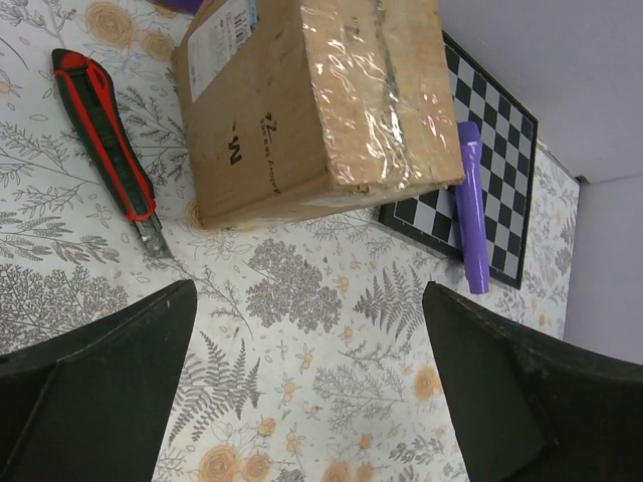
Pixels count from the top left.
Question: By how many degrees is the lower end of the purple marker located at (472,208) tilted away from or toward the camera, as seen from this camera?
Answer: 5 deg away

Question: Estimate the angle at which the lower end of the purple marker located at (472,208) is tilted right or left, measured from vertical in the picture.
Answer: 3 deg right

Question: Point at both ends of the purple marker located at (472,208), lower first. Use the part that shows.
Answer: (476,293) and (468,121)

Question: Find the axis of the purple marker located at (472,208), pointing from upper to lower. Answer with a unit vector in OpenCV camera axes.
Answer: x=0.10, y=0.99, z=0.13

